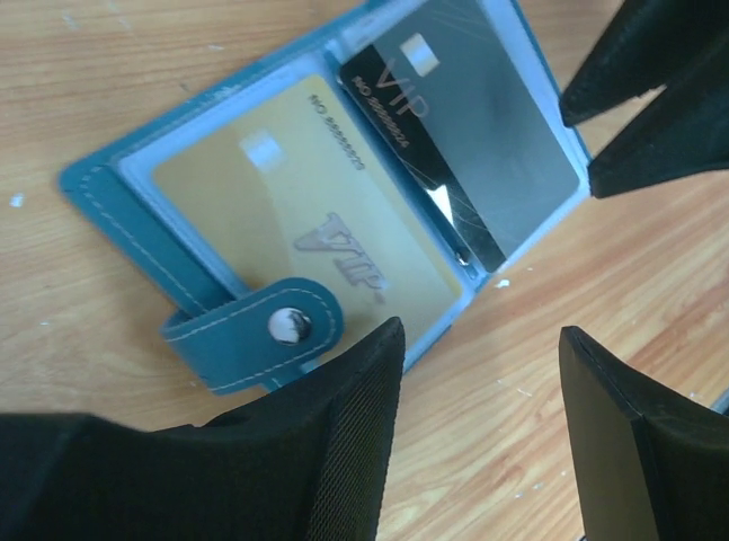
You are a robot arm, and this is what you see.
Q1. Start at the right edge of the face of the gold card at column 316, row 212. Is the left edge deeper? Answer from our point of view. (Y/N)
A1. N

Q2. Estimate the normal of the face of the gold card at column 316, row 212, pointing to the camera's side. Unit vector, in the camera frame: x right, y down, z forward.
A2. [0.39, 0.04, -0.92]

